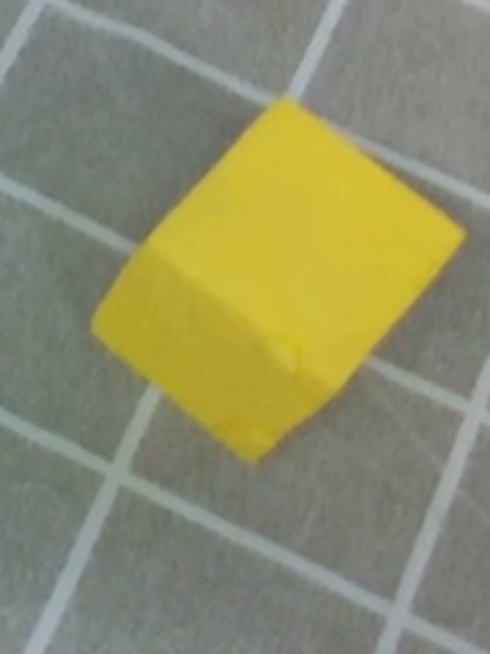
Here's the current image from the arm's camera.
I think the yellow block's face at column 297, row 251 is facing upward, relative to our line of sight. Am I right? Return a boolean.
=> True
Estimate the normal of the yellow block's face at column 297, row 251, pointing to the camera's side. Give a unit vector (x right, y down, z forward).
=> (0.33, -0.39, -0.86)
